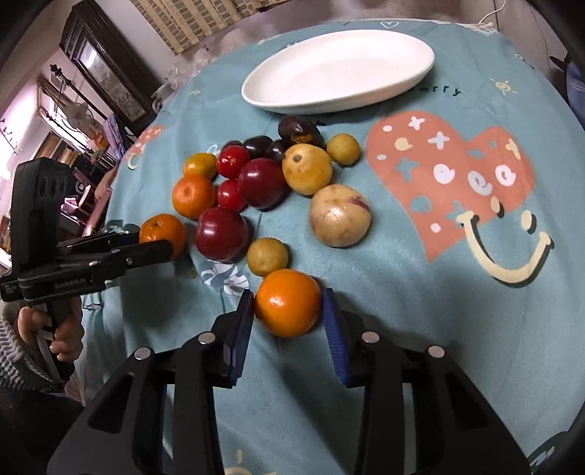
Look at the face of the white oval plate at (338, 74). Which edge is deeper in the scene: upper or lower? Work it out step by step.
Normal (right, down, forward): (-0.39, -0.39, -0.84)
Result: The upper edge
